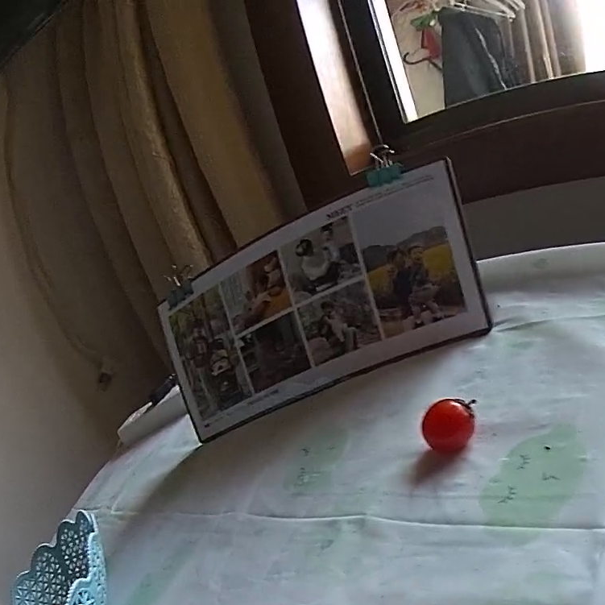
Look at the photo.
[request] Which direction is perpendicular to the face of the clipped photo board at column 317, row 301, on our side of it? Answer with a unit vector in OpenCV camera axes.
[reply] x=-0.45, y=0.04, z=-0.89
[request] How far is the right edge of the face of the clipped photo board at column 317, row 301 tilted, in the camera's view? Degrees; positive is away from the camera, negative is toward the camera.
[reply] -25
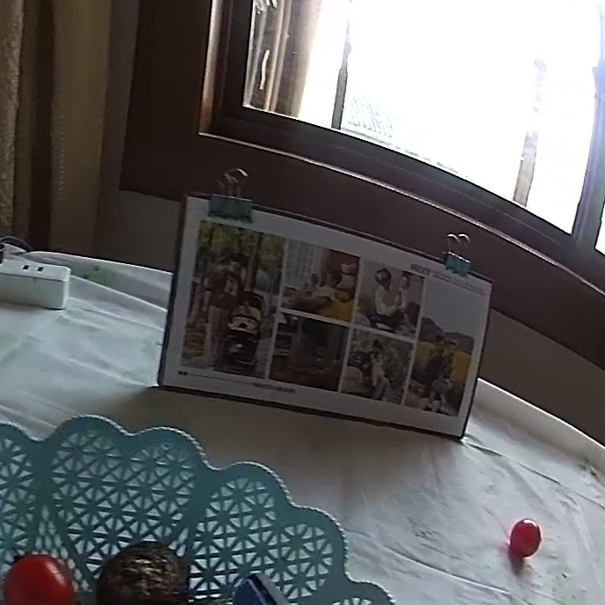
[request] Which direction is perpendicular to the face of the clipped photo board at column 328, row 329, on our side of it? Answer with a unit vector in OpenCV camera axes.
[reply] x=0.38, y=0.06, z=-0.92
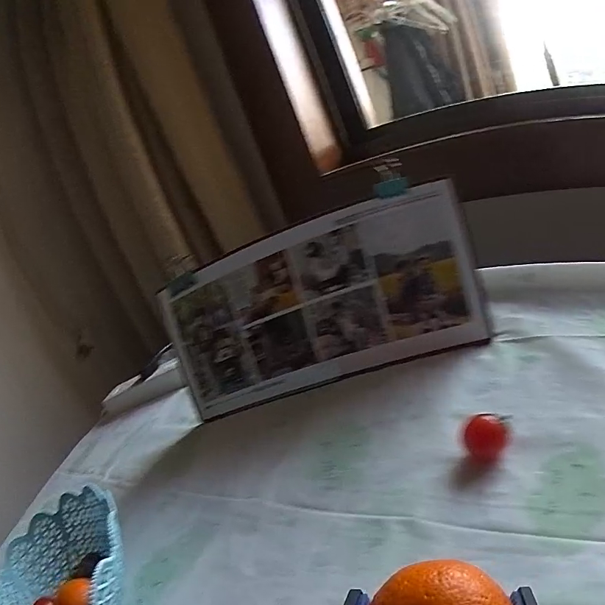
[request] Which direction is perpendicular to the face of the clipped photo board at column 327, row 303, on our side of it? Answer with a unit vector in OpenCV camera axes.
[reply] x=-0.35, y=0.07, z=-0.93
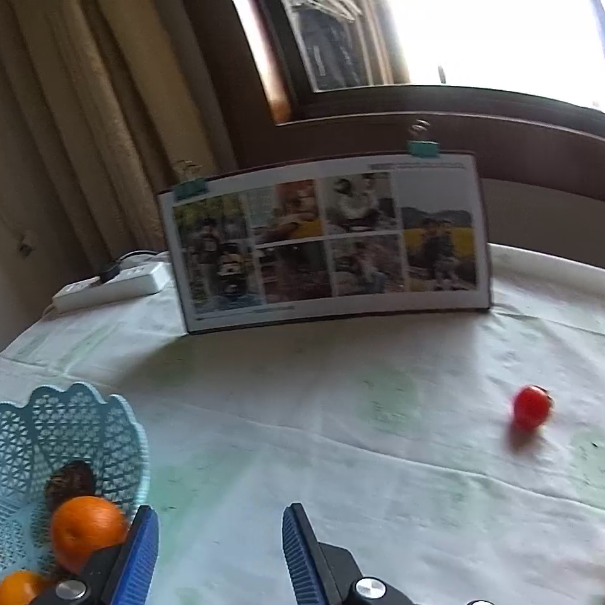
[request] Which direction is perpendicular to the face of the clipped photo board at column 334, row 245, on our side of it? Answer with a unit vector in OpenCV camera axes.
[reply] x=-0.09, y=0.18, z=-0.98
